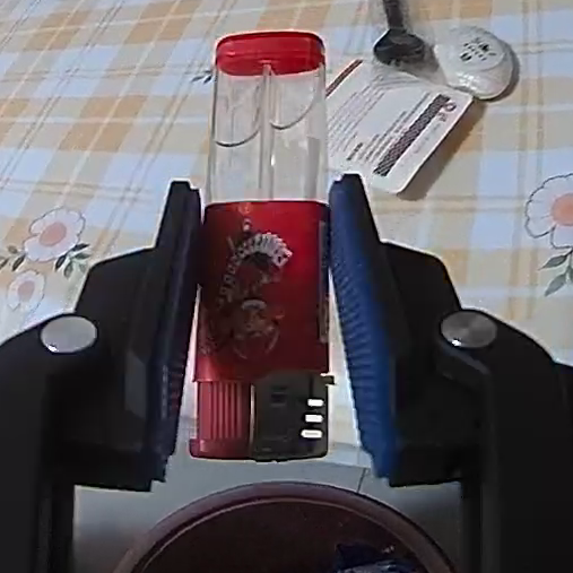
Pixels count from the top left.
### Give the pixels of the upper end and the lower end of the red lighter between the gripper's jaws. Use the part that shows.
column 272, row 31 and column 254, row 460

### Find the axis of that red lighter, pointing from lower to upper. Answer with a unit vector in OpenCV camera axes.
(0.03, -0.97, 0.22)

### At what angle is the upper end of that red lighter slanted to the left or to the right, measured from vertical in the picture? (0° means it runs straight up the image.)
To the right by 2°

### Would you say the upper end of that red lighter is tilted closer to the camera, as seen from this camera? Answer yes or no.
No

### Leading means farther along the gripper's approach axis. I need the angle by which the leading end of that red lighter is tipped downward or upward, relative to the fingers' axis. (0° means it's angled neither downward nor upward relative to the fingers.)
Upward by 41°

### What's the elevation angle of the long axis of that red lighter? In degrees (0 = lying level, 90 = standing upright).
18°

